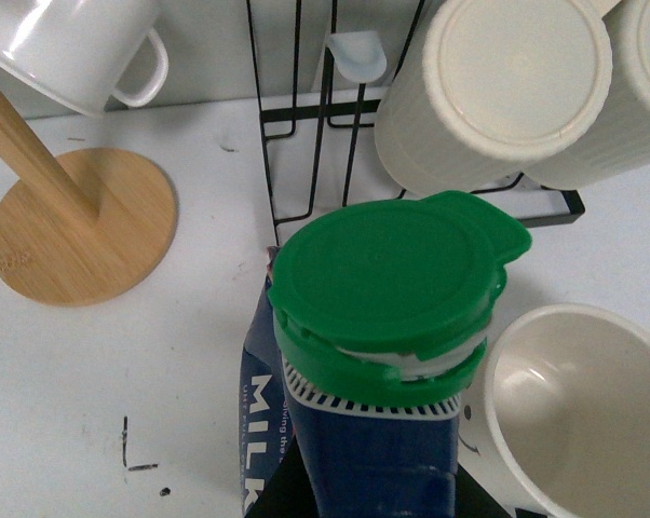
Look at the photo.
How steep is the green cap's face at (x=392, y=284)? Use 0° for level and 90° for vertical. 15°.
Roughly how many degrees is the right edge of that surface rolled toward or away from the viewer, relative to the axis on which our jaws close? 9° toward the viewer.
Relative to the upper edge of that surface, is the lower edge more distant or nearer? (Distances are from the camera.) Nearer.
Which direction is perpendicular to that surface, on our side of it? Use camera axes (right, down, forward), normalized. x=-0.09, y=-0.62, z=-0.78
